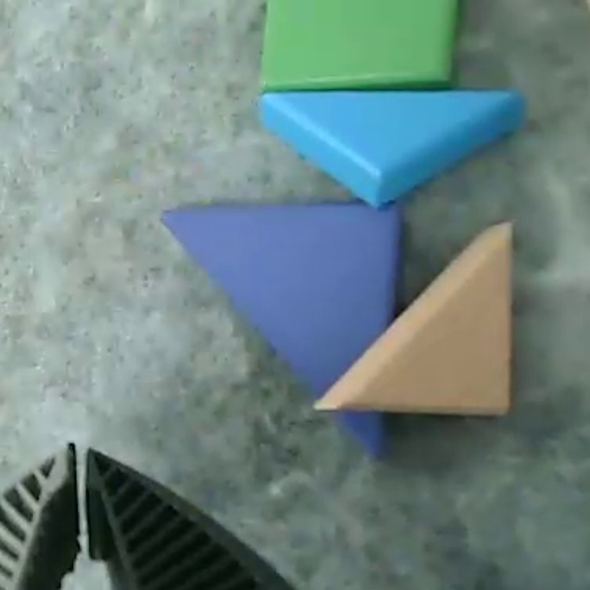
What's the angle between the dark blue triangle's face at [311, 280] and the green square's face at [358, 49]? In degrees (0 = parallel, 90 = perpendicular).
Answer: 3 deg.
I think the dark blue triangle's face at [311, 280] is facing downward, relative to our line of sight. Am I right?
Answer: No.
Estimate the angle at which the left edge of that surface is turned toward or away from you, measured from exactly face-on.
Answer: 4 deg away from me.
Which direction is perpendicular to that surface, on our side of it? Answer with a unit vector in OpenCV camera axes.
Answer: (-0.09, -0.17, -0.98)
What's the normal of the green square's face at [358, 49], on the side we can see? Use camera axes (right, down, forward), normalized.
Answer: (-0.05, -0.14, -0.99)
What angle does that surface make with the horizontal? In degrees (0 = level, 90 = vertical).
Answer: 3 deg.
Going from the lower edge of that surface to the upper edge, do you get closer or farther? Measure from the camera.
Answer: Farther.
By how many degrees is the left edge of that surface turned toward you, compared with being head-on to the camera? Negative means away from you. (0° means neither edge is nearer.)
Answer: 0
